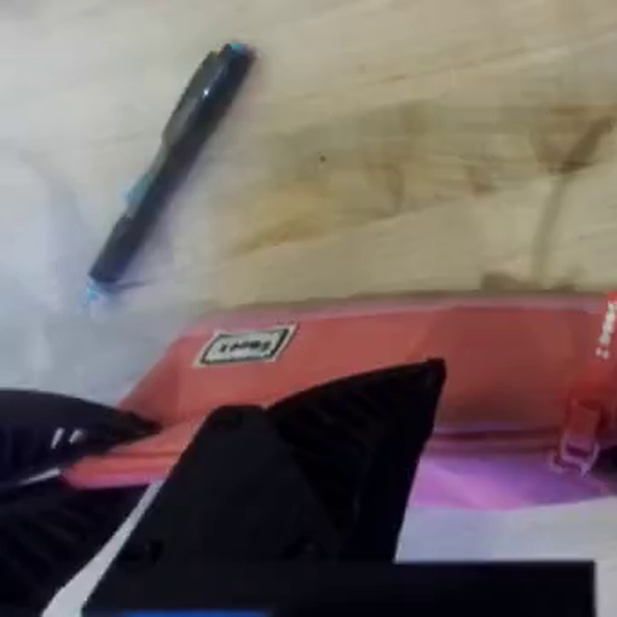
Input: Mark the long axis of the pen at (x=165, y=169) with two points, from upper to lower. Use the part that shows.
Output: (x=238, y=41) and (x=90, y=302)
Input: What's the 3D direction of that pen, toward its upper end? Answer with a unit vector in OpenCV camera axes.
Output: [0.47, -0.79, -0.39]
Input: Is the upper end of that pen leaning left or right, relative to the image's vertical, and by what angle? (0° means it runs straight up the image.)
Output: right by 30 degrees
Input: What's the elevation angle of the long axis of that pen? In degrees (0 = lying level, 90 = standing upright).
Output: 0 degrees
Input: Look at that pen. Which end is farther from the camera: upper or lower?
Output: the lower end
